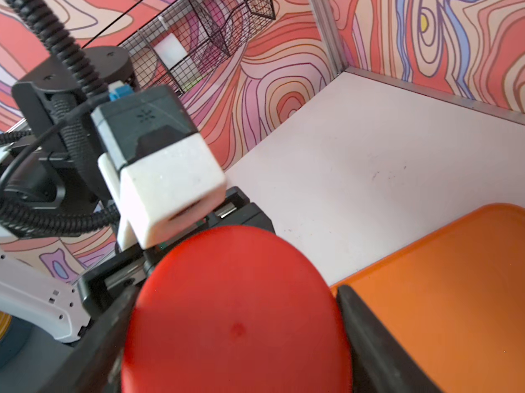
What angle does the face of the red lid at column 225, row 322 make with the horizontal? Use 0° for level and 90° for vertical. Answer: 34°
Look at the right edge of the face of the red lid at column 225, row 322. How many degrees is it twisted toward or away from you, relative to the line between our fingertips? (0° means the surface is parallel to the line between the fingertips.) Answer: 2° away
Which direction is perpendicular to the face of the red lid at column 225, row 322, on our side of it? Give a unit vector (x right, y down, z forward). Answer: (0.10, -0.43, -0.90)
